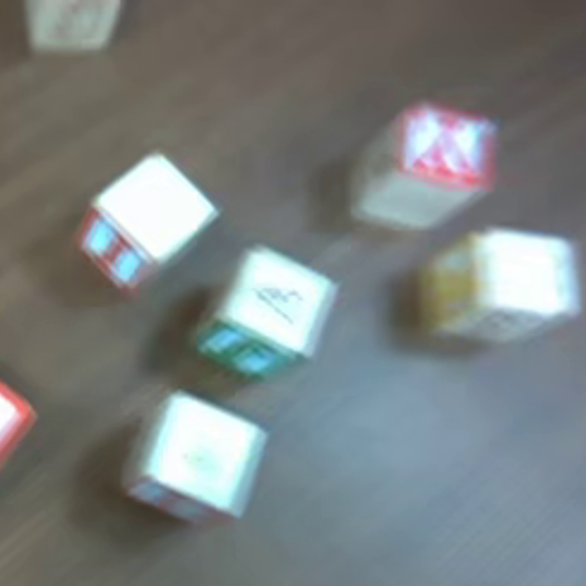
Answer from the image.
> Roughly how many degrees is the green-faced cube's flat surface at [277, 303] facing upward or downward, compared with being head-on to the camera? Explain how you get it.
Normal (right, down, forward): [0.48, -0.36, -0.80]
Result: 23 degrees up
